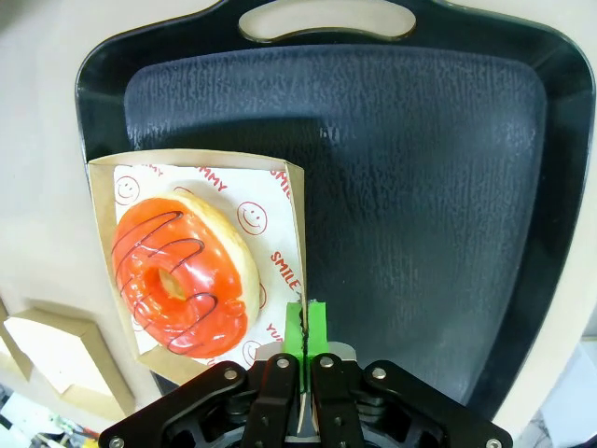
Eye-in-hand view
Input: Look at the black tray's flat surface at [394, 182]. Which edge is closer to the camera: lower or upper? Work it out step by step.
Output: Normal (right, down, forward): (-0.13, 0.39, -0.91)
Result: the upper edge
